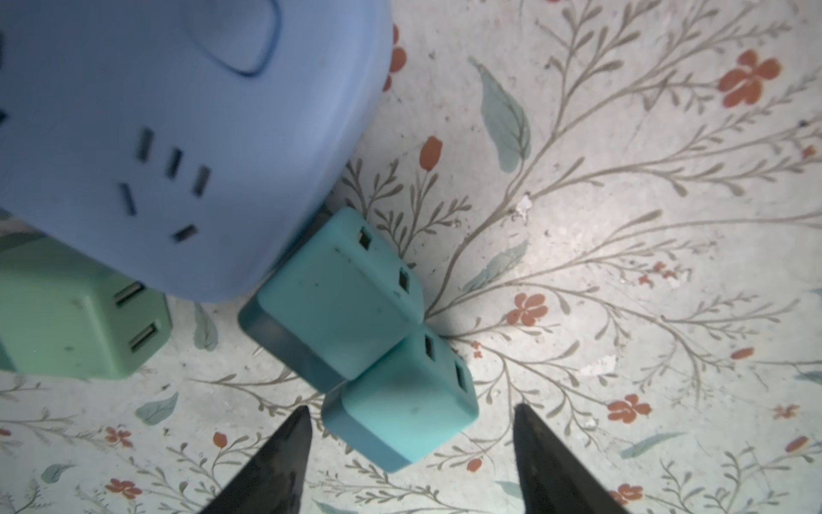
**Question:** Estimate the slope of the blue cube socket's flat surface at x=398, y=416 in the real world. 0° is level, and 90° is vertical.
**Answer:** 3°.

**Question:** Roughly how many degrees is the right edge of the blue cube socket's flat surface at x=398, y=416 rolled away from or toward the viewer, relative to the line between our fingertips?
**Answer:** 0°.

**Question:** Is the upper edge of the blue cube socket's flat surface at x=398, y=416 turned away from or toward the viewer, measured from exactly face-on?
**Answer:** Toward.

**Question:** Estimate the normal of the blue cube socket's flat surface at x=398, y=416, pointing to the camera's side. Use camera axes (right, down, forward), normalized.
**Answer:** (0.01, 0.38, -0.92)

